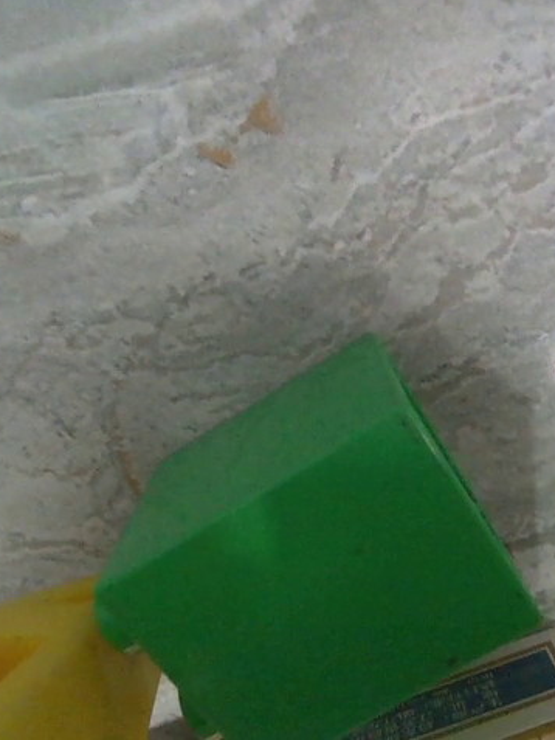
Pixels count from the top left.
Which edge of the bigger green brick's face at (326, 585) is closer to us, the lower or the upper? upper
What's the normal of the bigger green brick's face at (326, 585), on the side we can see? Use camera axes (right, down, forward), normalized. [-0.07, 0.27, -0.96]
